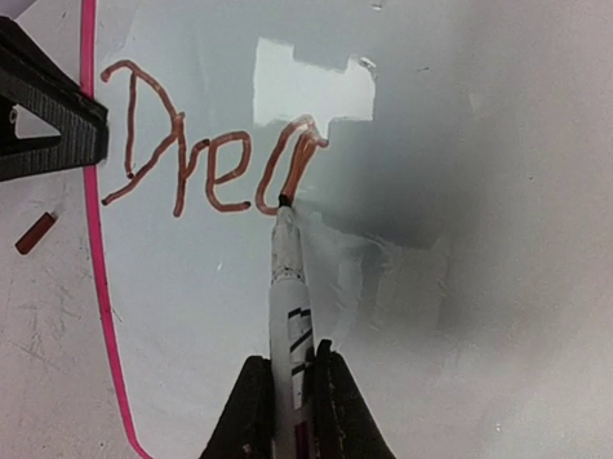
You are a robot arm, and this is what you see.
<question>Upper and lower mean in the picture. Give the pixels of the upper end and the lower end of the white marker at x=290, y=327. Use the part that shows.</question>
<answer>x=284, y=196 and x=298, y=458</answer>
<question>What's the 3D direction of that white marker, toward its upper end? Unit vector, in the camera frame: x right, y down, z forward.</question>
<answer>(-0.07, -0.60, 0.80)</answer>
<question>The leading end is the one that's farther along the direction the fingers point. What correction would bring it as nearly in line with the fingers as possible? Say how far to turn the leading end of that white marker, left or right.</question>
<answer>Turn it right by 2°.</answer>
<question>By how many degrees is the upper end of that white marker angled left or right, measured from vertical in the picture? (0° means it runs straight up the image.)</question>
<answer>Left by 3°.</answer>
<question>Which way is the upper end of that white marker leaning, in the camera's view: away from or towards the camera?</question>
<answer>Away from the camera.</answer>
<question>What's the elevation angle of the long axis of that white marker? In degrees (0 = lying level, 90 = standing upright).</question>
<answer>26°.</answer>
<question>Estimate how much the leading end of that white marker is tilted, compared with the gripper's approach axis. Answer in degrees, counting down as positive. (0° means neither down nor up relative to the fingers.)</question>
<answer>-1</answer>
